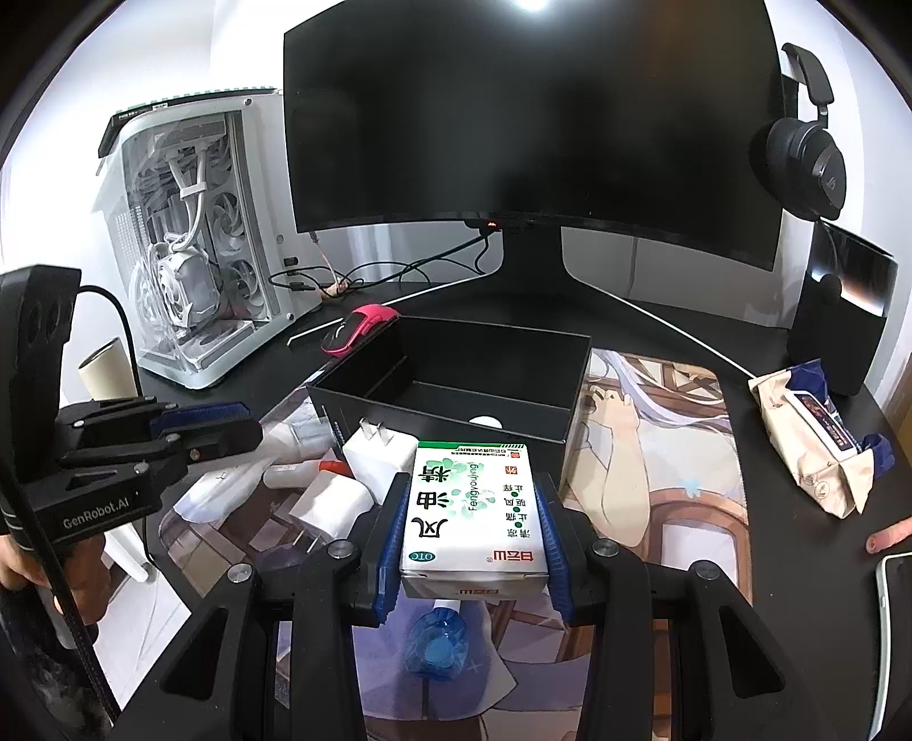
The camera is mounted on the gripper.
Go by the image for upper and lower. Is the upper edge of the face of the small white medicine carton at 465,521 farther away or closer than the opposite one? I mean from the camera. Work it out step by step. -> Normal (right, down, forward): x=0.02, y=-0.87, z=-0.50
Result: farther away
